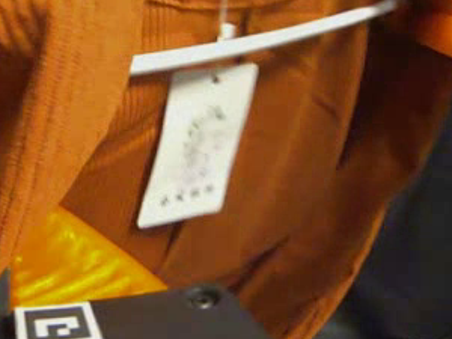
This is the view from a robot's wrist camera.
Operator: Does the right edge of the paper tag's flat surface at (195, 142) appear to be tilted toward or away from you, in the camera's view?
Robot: away from me
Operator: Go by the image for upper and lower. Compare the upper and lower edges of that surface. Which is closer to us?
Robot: the upper edge
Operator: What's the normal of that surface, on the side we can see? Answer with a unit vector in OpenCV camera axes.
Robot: x=0.67, y=0.48, z=-0.57
